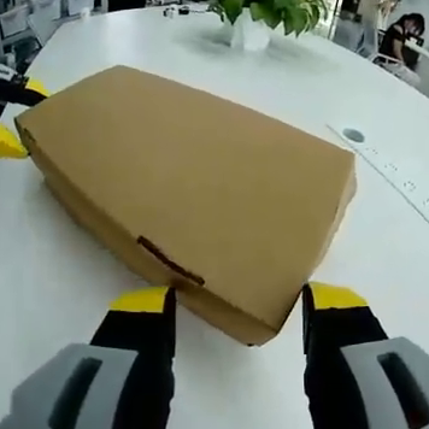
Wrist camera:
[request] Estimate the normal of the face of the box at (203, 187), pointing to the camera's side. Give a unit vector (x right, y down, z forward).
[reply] [0.03, -0.59, -0.80]
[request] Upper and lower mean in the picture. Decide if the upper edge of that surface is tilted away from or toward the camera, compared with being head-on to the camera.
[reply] away
